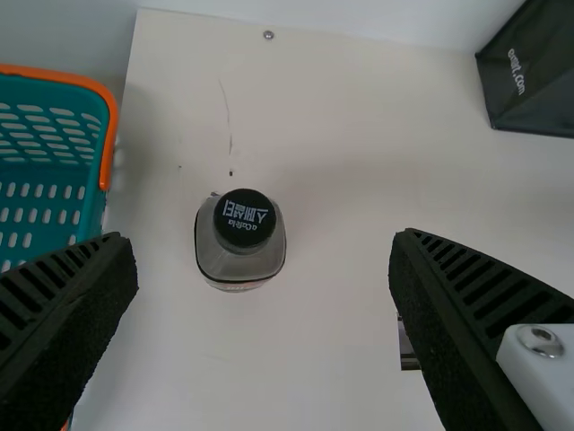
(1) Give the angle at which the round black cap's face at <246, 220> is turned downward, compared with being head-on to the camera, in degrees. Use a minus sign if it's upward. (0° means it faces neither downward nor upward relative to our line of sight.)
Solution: -18
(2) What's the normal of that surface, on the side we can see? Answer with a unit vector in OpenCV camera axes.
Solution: (0.16, -0.32, -0.93)
